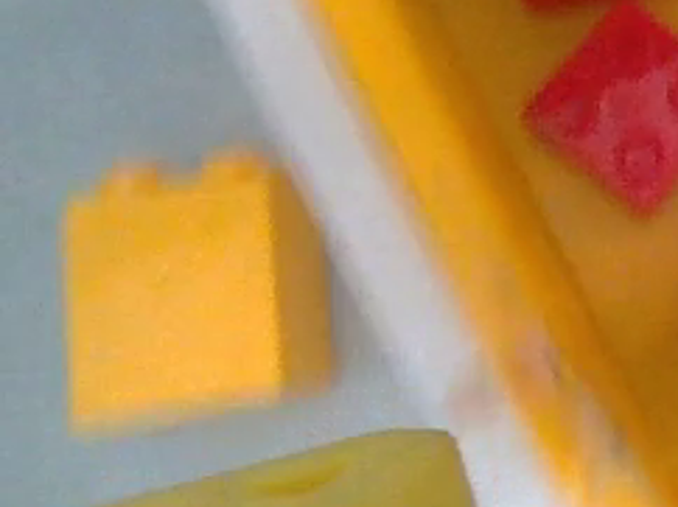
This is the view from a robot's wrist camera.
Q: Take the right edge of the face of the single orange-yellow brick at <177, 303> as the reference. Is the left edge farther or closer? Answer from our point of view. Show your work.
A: Normal (right, down, forward): [-0.27, -0.04, -0.96]
Result: farther
